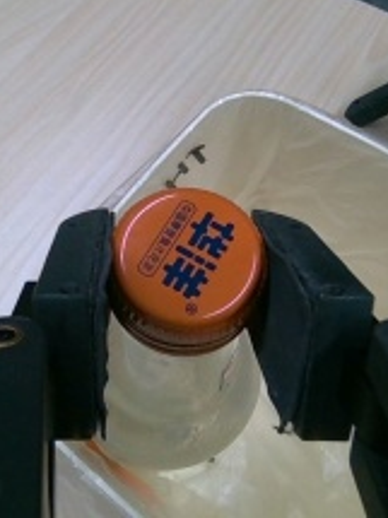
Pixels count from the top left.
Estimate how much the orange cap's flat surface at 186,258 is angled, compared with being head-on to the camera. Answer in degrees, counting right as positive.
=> 5
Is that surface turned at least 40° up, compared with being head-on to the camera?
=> No
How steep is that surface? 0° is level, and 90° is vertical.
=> 5°
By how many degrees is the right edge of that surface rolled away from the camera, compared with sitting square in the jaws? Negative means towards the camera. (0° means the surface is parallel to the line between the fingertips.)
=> -1
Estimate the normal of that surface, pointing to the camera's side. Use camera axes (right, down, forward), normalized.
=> [0.08, -0.45, -0.89]
